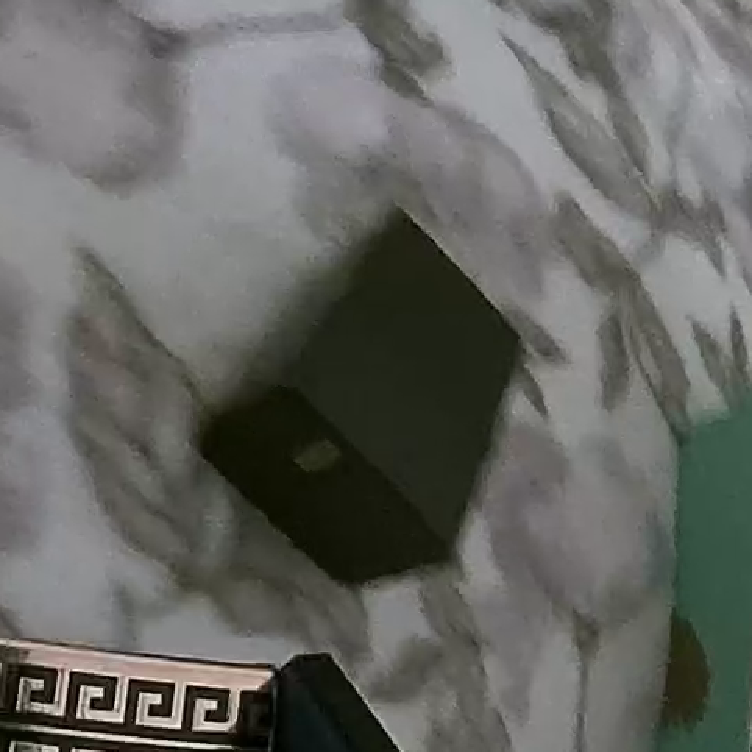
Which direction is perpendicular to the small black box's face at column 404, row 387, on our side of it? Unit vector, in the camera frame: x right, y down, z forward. (0.62, -0.38, -0.69)
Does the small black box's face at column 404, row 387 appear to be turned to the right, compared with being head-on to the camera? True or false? true
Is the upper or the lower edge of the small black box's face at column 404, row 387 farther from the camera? upper
